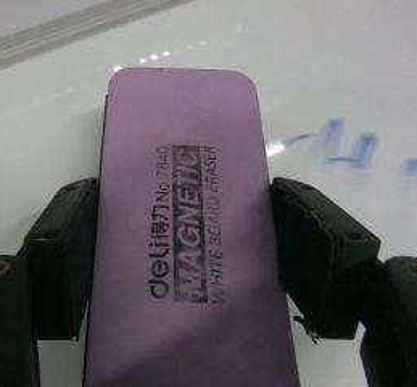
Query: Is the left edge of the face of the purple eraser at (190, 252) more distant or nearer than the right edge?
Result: Nearer
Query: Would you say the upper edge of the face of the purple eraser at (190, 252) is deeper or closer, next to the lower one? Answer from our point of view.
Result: Deeper
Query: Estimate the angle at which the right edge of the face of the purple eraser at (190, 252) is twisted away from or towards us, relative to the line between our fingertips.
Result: Away by 2 degrees
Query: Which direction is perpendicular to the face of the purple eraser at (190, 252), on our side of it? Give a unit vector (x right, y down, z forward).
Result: (0.18, -0.41, -0.90)
